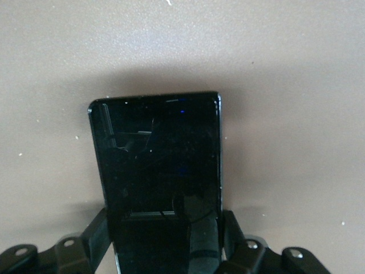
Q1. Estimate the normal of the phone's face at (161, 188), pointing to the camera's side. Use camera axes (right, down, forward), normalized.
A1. x=-0.02, y=0.26, z=-0.97

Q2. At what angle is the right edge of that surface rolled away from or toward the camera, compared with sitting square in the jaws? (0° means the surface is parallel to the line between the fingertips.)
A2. Toward the camera by 2 deg.

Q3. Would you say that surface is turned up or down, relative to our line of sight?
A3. Down.

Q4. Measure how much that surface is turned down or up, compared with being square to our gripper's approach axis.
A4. Down by 8 deg.

